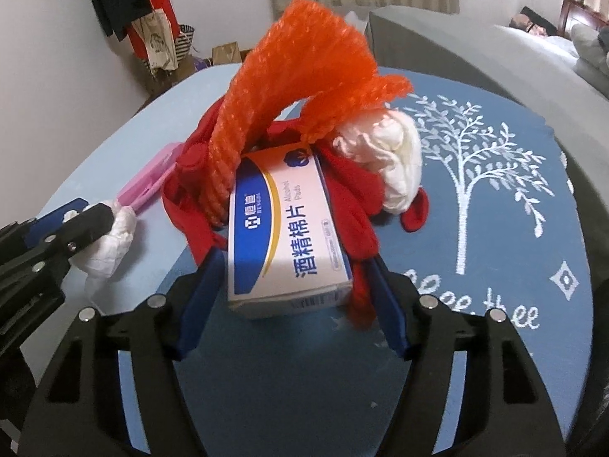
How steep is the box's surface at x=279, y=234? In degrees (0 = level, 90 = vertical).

2 degrees.

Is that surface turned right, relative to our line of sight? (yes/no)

No.

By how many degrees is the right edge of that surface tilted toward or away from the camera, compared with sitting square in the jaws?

9 degrees toward.

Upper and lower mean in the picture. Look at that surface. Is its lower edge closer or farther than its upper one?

Closer.

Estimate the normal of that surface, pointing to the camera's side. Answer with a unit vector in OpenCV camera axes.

x=-0.11, y=-0.54, z=-0.84

